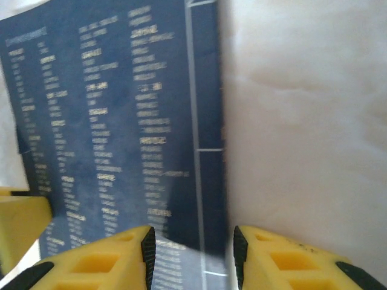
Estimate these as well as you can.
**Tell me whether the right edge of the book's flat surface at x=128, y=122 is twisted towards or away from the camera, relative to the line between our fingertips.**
Towards the camera

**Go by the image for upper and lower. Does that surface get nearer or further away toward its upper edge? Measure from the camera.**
Nearer

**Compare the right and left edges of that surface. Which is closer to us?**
The right edge

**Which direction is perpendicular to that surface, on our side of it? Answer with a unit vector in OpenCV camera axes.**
(-0.42, 0.18, -0.89)

